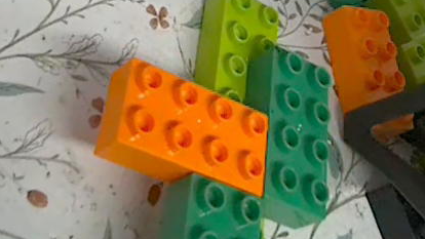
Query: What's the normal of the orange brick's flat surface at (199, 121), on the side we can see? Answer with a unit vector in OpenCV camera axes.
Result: x=0.54, y=-0.23, z=-0.81
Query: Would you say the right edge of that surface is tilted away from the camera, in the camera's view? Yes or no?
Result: Yes.
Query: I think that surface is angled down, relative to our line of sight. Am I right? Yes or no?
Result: No.
